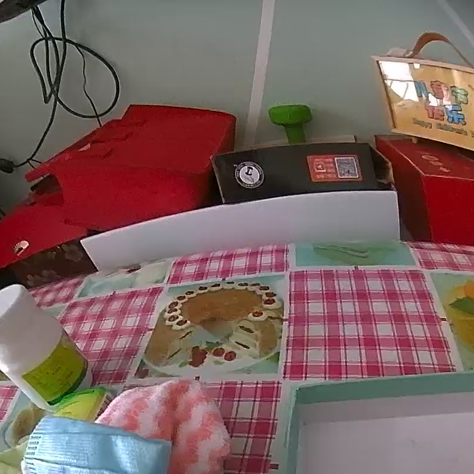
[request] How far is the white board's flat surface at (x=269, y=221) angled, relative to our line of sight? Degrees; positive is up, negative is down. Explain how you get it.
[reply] Normal (right, down, forward): (-0.20, 0.28, -0.94)
Result: -13
